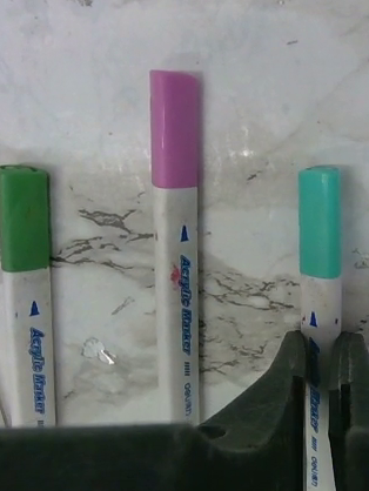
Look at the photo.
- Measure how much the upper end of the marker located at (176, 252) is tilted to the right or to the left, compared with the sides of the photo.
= 1° left
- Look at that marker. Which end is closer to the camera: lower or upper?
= upper
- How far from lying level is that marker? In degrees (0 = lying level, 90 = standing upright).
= 0°
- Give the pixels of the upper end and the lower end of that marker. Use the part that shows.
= (172, 71) and (181, 425)
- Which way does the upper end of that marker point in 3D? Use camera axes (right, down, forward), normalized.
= x=-0.01, y=-0.97, z=-0.26
